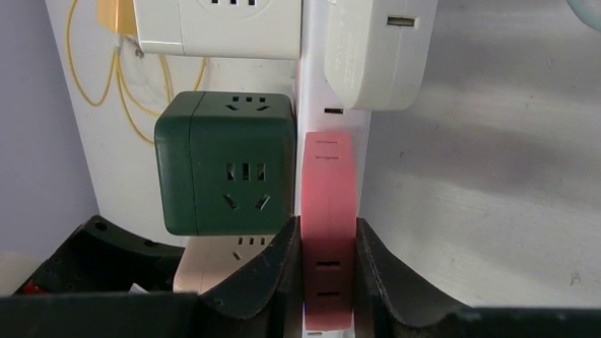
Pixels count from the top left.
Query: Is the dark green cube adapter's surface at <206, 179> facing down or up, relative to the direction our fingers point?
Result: Up.
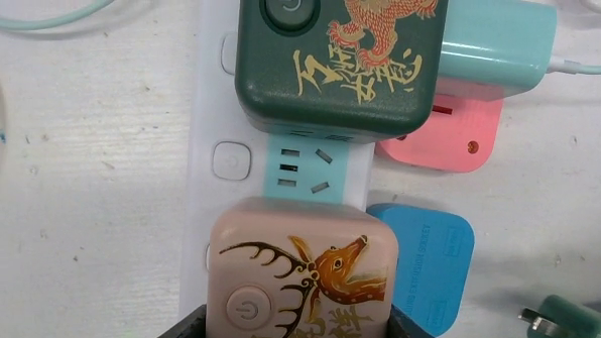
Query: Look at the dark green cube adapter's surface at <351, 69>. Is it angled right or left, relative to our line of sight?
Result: Right.
